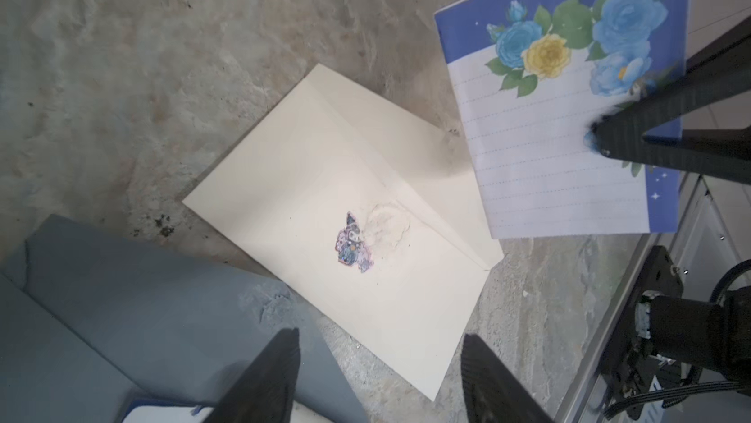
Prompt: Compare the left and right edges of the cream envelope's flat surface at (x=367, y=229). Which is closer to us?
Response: The left edge

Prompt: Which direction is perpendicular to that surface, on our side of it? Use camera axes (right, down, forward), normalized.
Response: x=0.43, y=-0.04, z=-0.90

